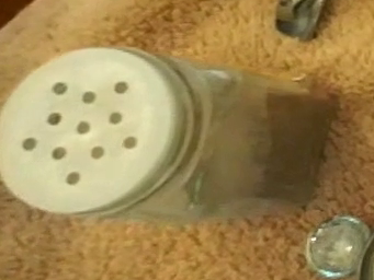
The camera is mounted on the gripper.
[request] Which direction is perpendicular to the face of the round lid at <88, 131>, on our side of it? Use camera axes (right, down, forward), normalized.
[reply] (-0.41, -0.06, -0.91)
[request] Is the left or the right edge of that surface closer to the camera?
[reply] right
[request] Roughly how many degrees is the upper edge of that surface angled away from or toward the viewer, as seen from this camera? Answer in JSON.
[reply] {"direction": "away", "degrees": 5}
